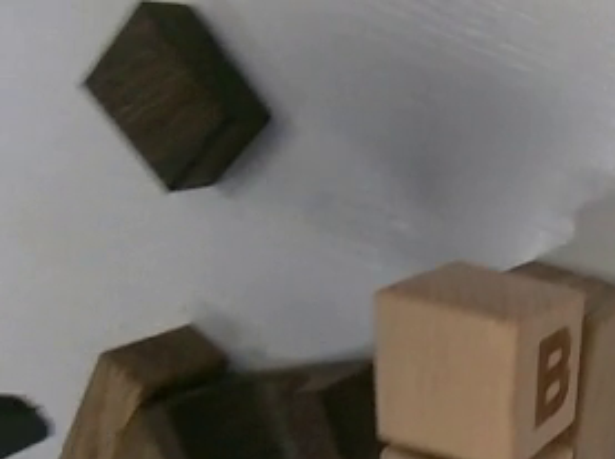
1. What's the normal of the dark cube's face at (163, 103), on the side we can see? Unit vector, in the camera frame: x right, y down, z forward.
(-0.61, 0.18, -0.77)
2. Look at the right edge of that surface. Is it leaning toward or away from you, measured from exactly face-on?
toward me
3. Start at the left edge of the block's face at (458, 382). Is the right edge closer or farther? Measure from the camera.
closer
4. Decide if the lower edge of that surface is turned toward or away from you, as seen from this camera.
away from me
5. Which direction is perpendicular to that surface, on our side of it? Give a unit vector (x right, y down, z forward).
(-0.65, 0.14, -0.75)
